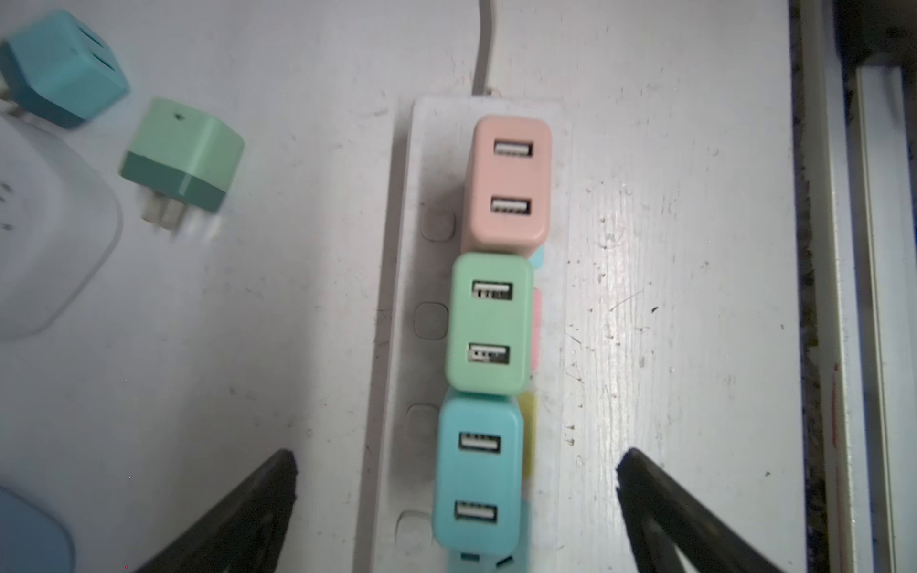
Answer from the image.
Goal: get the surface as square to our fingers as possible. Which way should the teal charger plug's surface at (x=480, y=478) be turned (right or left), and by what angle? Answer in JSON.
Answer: {"turn": "right", "degrees": 5}
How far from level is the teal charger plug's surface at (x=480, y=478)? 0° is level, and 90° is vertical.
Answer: 1 degree
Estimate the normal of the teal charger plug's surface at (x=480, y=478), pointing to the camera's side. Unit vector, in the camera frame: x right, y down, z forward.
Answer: (-0.06, -0.09, -0.99)
